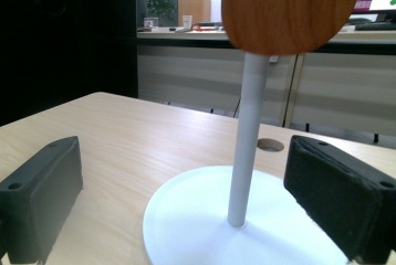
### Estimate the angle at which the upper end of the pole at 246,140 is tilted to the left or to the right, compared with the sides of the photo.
right by 8 degrees

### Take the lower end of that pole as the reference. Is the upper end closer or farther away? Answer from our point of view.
closer

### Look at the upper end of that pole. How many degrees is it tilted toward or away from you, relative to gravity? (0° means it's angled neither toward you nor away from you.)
toward by 2 degrees

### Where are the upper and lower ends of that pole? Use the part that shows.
257,53 and 234,226

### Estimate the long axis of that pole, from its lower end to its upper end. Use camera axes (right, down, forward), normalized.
[0.03, -0.89, -0.45]

